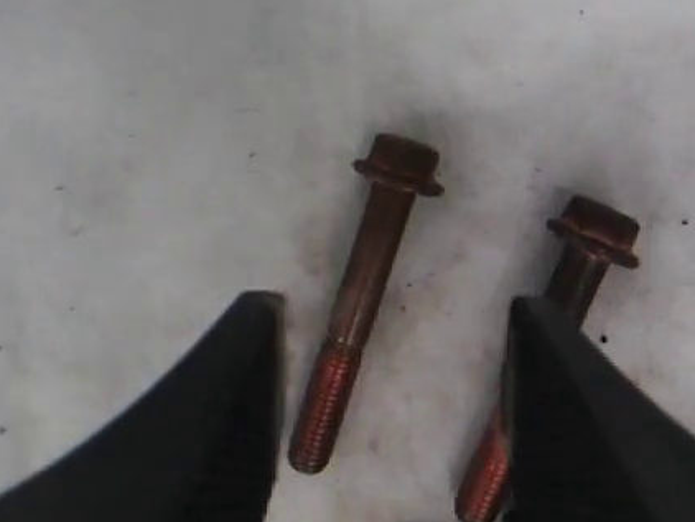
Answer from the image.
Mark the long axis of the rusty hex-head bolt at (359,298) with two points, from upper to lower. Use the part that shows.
(409,140) and (304,473)
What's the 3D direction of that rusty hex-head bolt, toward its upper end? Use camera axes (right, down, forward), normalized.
x=0.29, y=-0.93, z=-0.24
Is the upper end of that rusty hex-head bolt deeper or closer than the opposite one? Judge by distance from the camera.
closer
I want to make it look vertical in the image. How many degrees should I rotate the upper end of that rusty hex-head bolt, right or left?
turn it left by 18°
